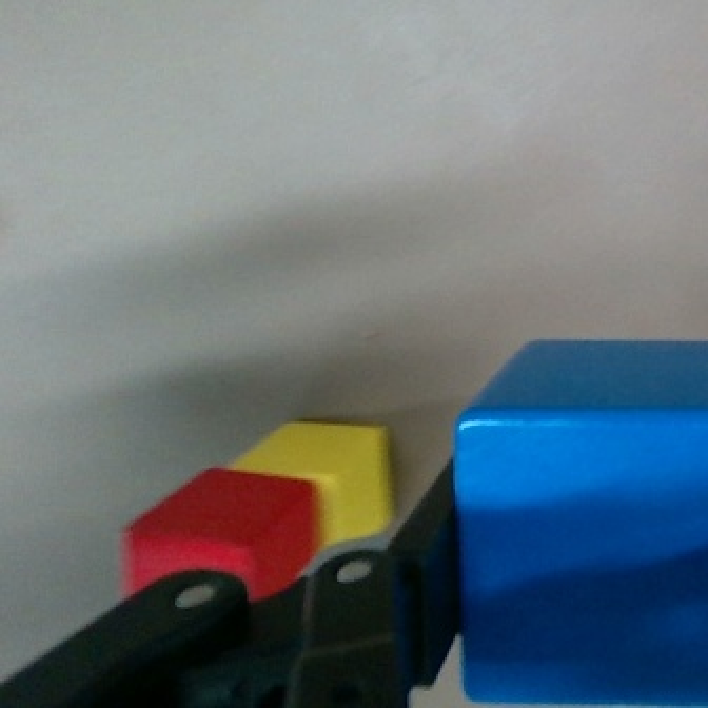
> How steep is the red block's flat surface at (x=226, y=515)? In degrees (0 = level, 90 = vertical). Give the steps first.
Normal (right, down, forward): [0.00, -0.93, -0.37]
Up: [-0.46, 0.33, -0.83]
Result: 90°
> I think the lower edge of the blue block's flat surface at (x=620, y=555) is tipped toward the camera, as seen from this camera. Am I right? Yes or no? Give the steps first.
Normal (right, down, forward): [-0.41, 0.19, -0.89]
Result: no
